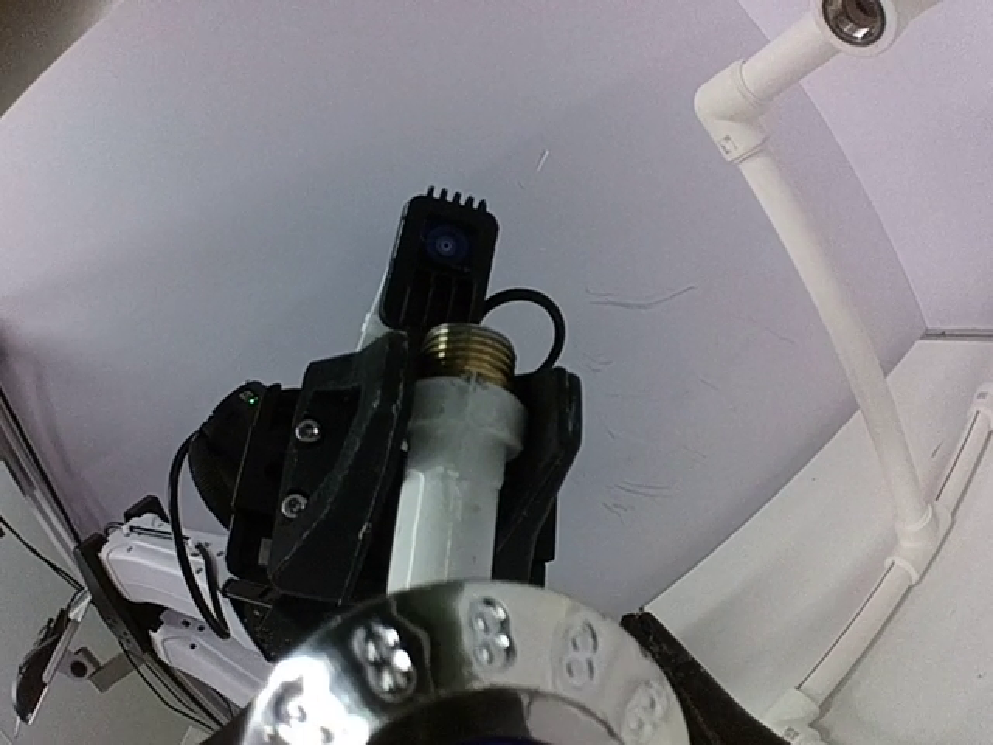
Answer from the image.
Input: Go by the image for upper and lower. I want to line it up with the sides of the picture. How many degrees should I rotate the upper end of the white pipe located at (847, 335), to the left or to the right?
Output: turn it to the right by 24°
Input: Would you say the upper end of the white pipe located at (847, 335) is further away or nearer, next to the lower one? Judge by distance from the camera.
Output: nearer
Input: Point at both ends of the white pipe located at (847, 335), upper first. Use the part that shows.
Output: (750, 155) and (917, 528)
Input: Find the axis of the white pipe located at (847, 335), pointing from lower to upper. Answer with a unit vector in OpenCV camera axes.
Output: [-0.58, -0.80, -0.14]
